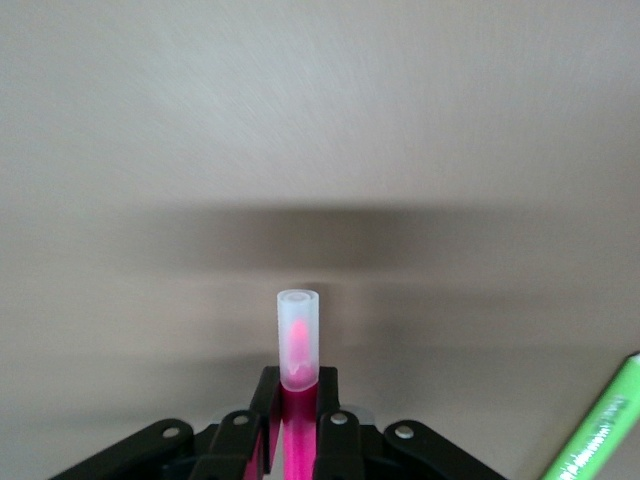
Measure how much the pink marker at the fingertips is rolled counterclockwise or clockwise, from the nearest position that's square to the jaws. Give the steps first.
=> Ends: lower (299, 479); upper (299, 290)
Axis, upper to lower (right, down, forward): (-0.01, 1.00, 0.08)
Fingers: (0.01, -0.08, 1.00)
Result: clockwise by 2°
